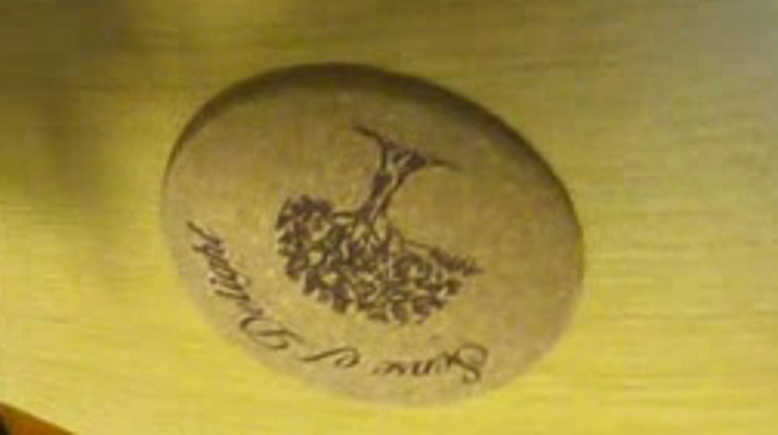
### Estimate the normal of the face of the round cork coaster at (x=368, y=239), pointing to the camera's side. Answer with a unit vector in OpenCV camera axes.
[-0.27, 0.60, -0.75]

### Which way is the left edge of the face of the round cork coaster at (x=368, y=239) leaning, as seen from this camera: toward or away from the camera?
away

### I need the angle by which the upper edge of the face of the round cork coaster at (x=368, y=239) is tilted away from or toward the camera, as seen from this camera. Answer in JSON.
{"direction": "toward", "degrees": 40}

